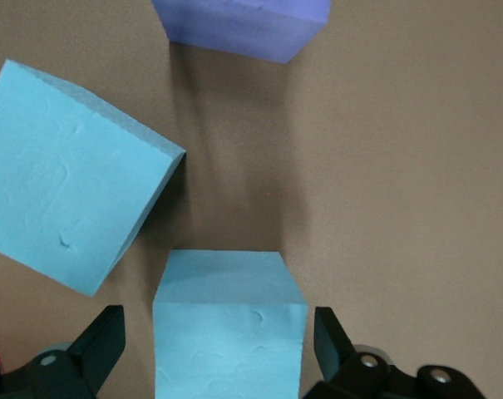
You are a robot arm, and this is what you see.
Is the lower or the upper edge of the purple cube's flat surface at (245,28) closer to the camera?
Upper
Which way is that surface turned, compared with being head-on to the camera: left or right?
Left
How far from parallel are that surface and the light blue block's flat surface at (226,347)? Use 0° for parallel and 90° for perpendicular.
90 degrees
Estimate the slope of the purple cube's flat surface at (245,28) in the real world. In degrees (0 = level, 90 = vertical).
89 degrees
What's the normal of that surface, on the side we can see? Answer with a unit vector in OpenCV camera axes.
x=-0.17, y=0.97, z=0.16
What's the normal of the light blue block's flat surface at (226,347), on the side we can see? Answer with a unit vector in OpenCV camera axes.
x=0.11, y=0.19, z=-0.98
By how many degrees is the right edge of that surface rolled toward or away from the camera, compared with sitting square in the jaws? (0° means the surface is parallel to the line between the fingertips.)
Away by 4 degrees
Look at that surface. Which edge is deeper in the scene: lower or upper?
Lower
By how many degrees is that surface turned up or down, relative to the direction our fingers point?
Down by 6 degrees
